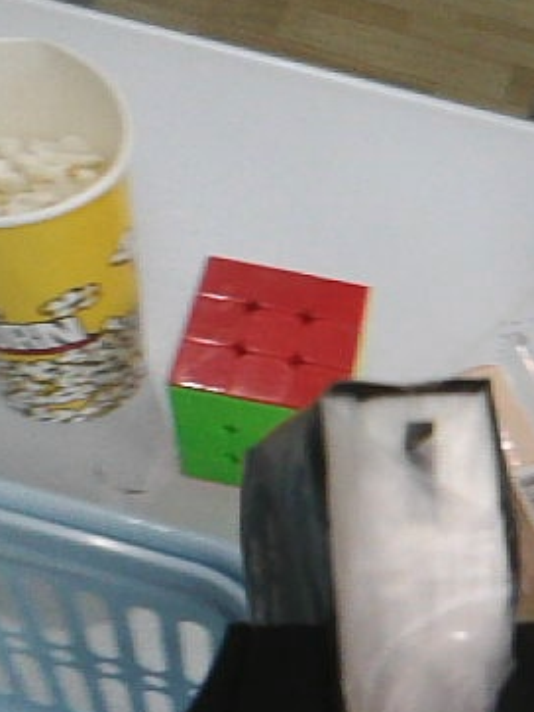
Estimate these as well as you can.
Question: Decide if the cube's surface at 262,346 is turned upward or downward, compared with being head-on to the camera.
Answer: up

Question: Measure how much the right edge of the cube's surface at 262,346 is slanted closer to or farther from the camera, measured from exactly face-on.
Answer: 0°

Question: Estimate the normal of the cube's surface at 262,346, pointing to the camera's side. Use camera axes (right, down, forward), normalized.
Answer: x=0.01, y=-0.61, z=-0.79

